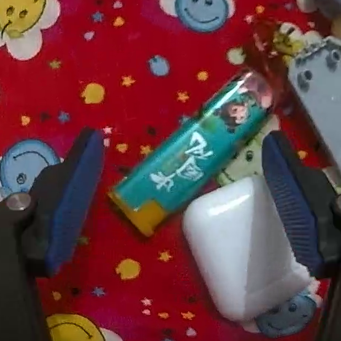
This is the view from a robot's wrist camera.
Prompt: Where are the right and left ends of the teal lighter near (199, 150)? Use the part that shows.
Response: (268, 80) and (126, 217)

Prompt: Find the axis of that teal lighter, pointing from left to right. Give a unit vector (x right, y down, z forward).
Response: [0.72, -0.68, 0.14]

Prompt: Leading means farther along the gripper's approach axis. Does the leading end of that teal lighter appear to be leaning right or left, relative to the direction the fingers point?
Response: right

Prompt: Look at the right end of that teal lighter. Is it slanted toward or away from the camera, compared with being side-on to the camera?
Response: away

